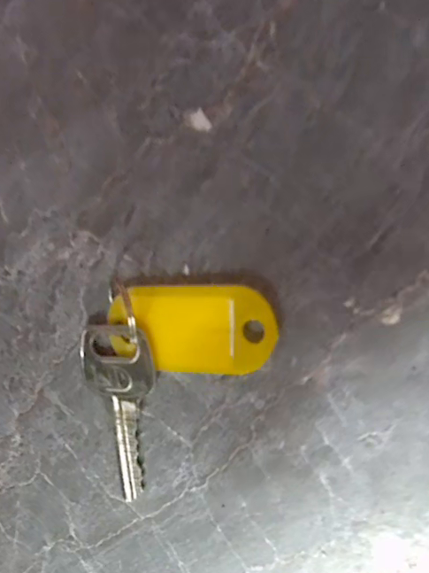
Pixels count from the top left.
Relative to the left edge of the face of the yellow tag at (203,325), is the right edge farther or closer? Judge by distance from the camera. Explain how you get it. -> Normal (right, down, forward): x=-0.29, y=0.12, z=-0.95
Result: Closer.
